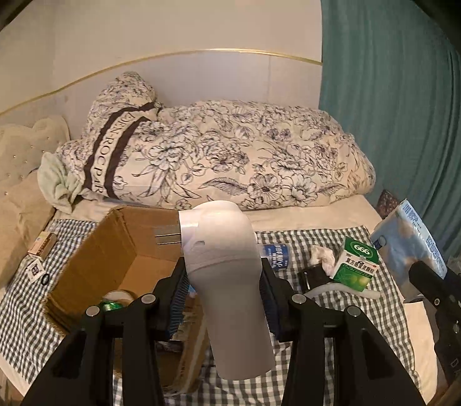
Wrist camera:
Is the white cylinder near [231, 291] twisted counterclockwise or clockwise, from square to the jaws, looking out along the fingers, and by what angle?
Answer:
11° CCW.
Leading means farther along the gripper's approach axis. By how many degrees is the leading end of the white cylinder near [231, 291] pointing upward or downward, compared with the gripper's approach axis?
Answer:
61° up.
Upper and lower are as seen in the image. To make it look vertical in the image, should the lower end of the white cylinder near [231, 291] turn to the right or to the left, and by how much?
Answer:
Turn it 10° left.
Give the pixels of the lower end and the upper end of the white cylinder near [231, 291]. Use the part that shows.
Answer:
[247, 378] and [215, 200]
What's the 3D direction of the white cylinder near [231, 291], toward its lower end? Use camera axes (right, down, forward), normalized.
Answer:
(0.18, 0.94, -0.28)
